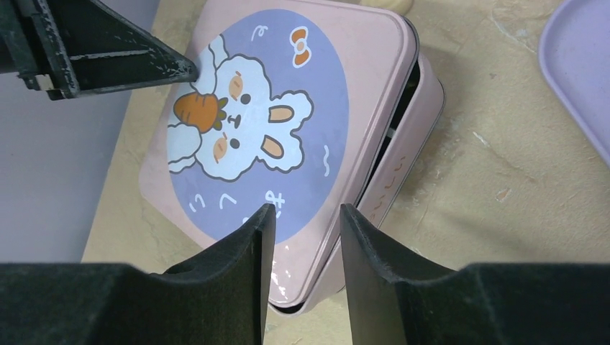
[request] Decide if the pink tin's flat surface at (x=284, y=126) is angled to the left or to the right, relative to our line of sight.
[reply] Left
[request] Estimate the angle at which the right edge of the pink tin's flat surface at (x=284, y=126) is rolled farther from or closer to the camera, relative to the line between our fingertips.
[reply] 34° closer
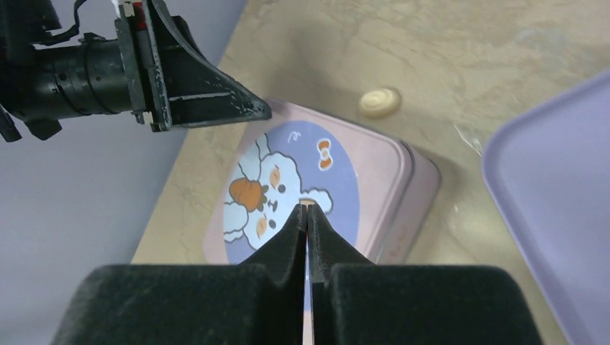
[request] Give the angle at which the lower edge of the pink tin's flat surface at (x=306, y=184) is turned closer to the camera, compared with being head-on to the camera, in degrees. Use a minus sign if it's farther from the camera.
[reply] 9
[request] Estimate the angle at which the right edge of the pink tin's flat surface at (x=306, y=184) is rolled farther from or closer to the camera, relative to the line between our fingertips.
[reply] 39° closer
